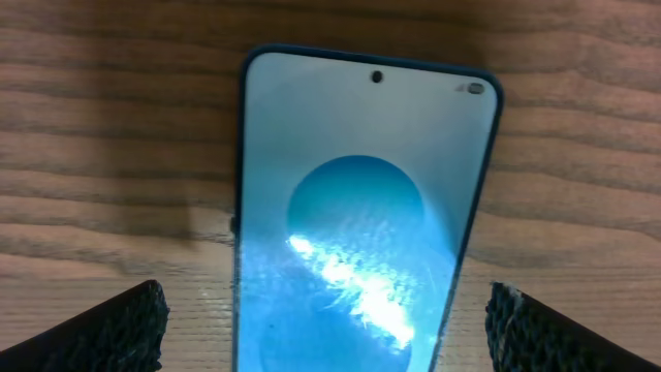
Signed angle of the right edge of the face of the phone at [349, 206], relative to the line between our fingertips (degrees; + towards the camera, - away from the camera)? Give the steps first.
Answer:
Normal (right, down, forward): (0.01, 0.29, -0.96)
Line between the fingertips: (1.00, 0.01, -0.01)
Result: -1
